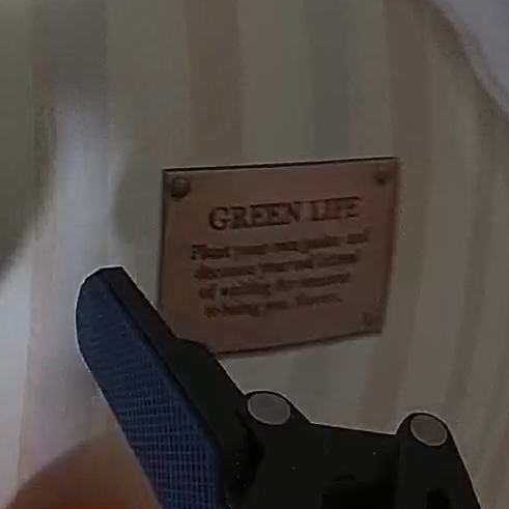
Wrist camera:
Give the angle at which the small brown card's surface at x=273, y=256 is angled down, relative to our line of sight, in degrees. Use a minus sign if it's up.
13
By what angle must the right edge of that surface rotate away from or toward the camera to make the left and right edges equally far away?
Turn it 28 degrees toward the camera.
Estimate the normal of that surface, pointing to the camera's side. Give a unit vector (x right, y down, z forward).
(0.43, 0.20, -0.88)
